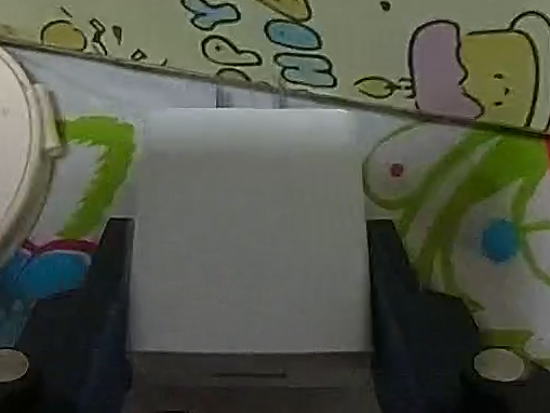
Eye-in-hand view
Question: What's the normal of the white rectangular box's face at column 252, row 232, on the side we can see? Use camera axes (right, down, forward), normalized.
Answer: [-0.01, -0.41, -0.91]

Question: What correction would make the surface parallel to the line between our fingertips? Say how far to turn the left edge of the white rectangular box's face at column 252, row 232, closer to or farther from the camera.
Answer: Turn it closer to the camera by 3 degrees

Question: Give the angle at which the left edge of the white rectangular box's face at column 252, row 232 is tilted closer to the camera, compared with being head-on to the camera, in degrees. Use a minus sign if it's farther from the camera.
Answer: -3

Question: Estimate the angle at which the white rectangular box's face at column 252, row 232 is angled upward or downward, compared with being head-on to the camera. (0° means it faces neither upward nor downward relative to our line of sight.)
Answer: Upward by 22 degrees

